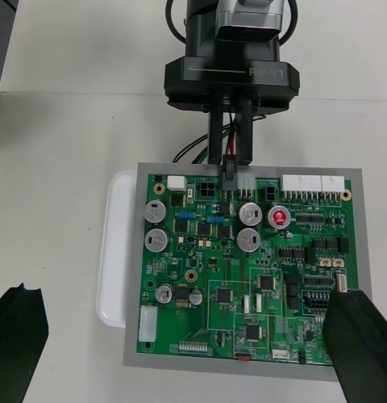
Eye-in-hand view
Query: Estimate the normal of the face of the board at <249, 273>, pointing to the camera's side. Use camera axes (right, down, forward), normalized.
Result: x=-0.05, y=-0.05, z=-1.00
